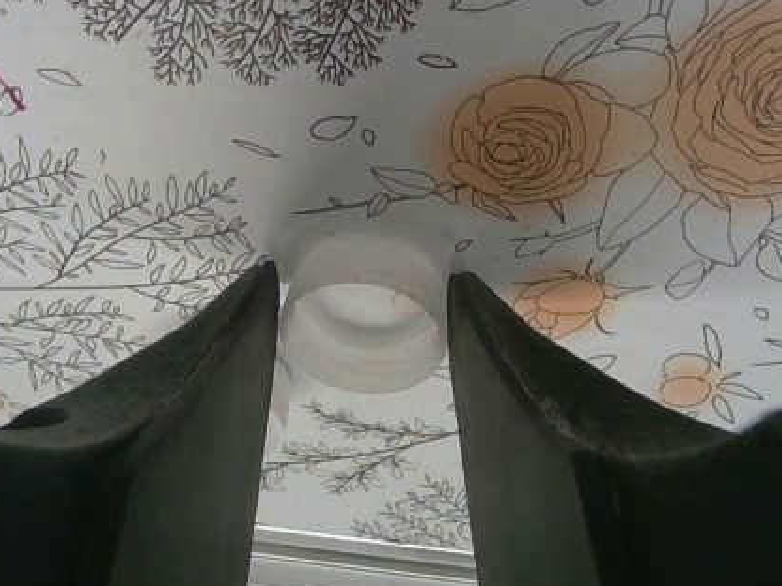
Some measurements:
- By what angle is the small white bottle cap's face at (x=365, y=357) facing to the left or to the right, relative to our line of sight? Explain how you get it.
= Normal (right, down, forward): [-0.09, 0.59, -0.80]
Result: 9 degrees left.
